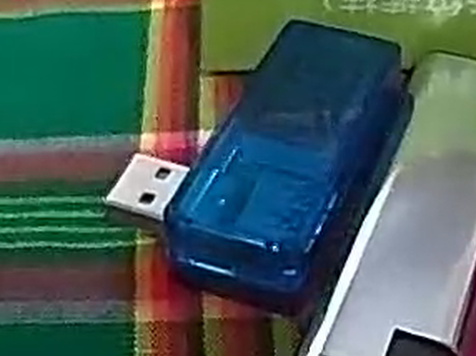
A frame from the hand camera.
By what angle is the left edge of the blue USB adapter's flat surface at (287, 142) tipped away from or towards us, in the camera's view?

0 degrees.

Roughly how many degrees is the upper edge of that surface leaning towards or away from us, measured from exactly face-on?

45 degrees away from us.

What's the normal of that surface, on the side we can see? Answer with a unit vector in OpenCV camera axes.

[-0.04, -0.68, -0.73]

